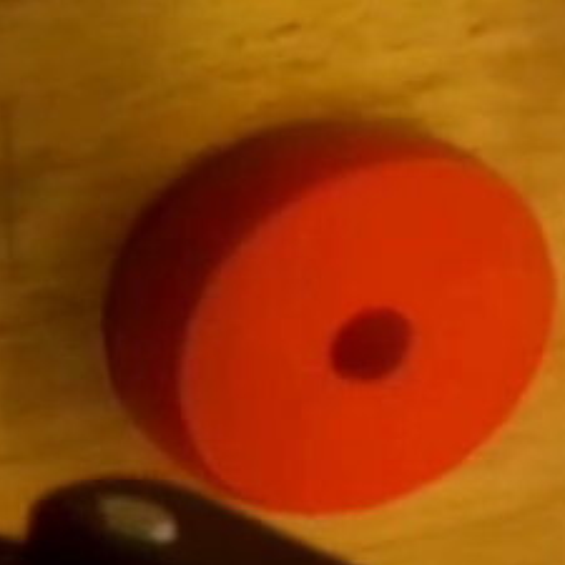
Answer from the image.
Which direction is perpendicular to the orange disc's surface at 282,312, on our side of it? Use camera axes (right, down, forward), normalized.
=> [0.56, 0.36, -0.75]
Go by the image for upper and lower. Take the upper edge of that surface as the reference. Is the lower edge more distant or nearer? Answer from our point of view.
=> more distant
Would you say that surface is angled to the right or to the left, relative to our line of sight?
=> to the right
